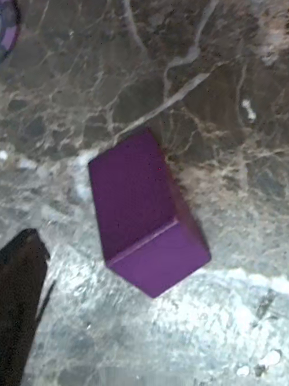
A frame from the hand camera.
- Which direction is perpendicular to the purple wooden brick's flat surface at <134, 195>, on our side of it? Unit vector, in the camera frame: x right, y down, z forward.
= x=-0.42, y=-0.43, z=-0.80
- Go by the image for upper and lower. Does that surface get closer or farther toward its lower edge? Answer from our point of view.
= closer
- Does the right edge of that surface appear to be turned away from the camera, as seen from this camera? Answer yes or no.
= no
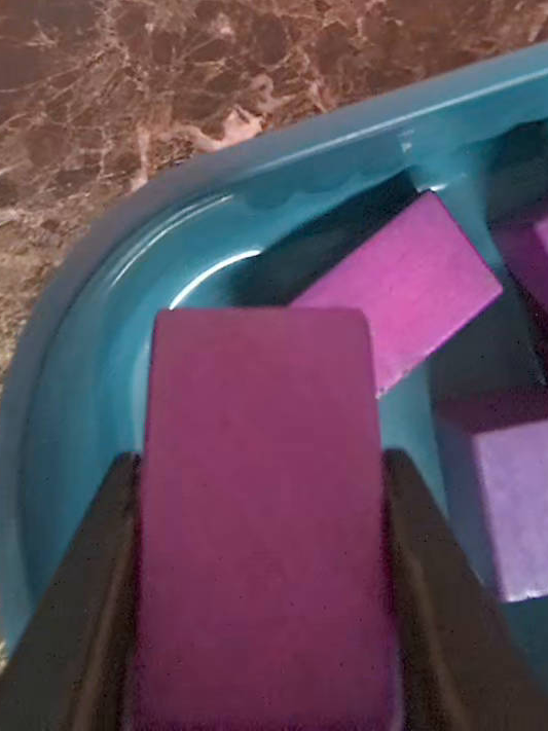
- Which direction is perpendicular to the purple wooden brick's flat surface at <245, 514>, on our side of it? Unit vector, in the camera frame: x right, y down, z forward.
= x=0.05, y=-0.03, z=-1.00
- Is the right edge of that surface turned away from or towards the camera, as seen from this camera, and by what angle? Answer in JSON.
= {"direction": "away", "degrees": 1}
